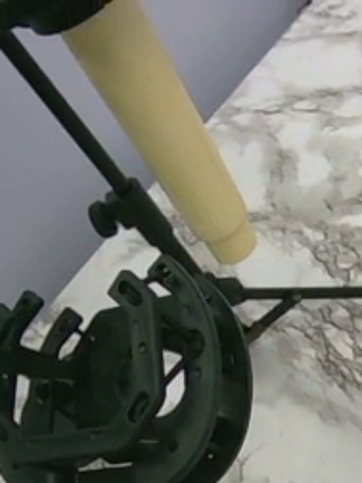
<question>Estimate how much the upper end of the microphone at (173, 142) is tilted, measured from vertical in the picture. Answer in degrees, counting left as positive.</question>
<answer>30</answer>
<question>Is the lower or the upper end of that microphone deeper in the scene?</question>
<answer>lower</answer>
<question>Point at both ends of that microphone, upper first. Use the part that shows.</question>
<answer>(95, 8) and (242, 259)</answer>
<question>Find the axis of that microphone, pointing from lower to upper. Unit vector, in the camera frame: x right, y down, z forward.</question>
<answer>[-0.46, -0.69, -0.56]</answer>
